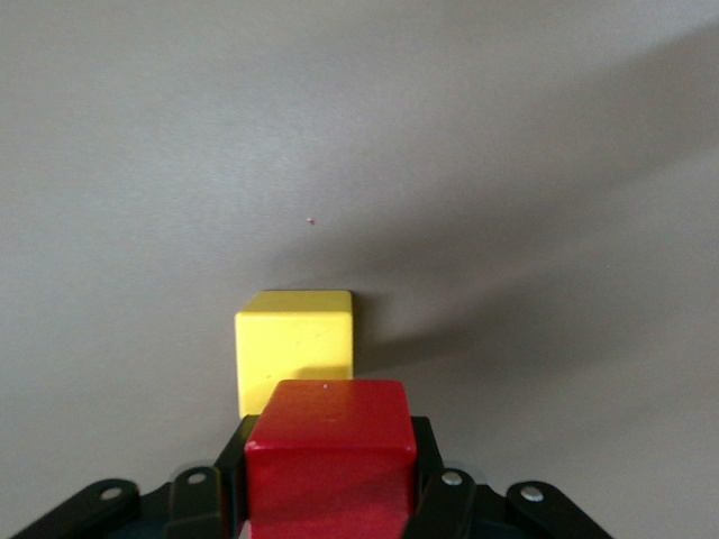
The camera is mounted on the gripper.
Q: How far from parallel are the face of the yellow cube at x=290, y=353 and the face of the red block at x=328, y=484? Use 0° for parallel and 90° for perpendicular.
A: 2°
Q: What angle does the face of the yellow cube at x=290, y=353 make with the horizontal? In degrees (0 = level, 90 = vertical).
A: 1°
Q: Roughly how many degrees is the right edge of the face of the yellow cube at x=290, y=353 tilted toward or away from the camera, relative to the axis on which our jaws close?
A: away from the camera by 2°
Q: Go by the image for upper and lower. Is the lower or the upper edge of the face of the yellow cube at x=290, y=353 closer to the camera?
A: the upper edge
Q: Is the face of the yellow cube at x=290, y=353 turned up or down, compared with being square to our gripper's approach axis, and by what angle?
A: down by 5°
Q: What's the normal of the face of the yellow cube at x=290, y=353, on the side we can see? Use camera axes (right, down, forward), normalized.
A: x=0.02, y=0.16, z=-0.99
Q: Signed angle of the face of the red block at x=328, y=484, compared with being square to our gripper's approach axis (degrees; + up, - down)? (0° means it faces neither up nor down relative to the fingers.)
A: -5
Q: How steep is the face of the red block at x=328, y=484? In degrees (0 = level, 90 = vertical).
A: 3°
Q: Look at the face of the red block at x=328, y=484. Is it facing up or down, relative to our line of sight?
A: down
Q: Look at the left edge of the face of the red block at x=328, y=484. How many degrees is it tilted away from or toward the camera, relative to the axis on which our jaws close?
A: 0°
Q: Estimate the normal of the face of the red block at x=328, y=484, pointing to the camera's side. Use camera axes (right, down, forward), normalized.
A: x=-0.01, y=0.17, z=-0.99
